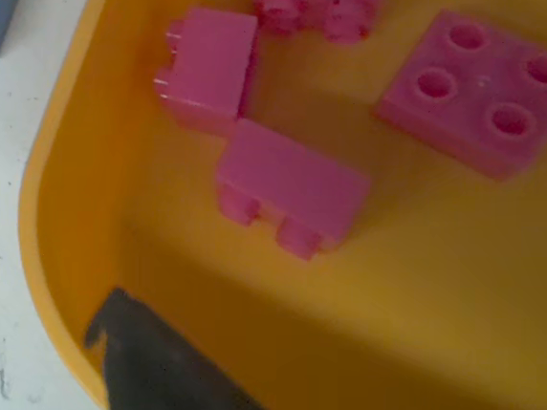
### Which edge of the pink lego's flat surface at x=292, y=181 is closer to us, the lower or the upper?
Lower

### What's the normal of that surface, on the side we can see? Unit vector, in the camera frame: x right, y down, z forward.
[0.03, -0.15, -0.99]

